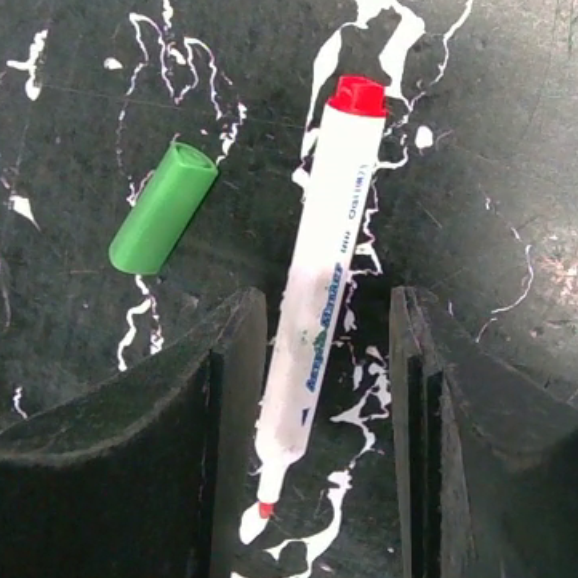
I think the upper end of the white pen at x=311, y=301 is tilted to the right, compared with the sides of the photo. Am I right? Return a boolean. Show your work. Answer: Ends: upper x=360, y=77; lower x=257, y=544
Result: true
